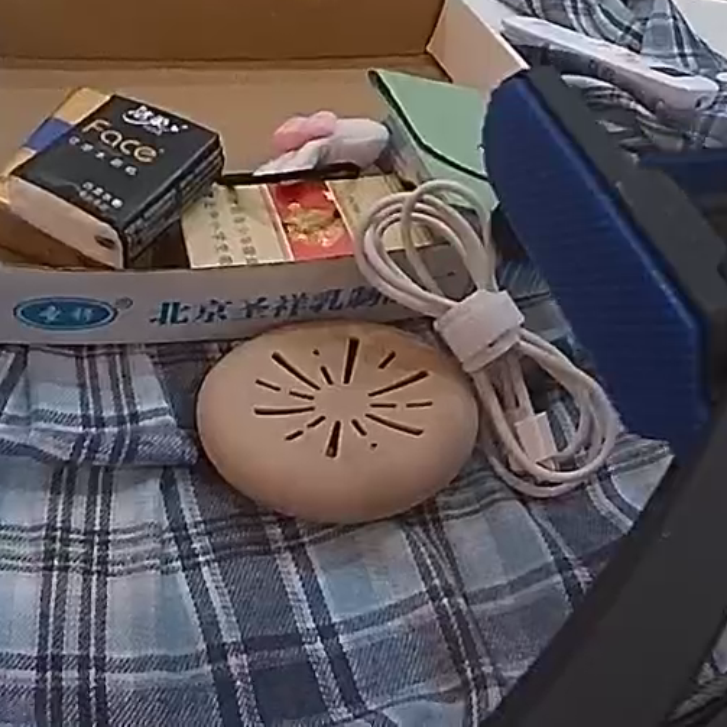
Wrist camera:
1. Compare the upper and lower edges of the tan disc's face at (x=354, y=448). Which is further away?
Upper
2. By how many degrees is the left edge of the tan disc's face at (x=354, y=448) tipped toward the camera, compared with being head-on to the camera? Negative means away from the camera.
12
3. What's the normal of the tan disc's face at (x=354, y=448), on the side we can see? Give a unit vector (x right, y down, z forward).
[0.15, -0.73, -0.66]
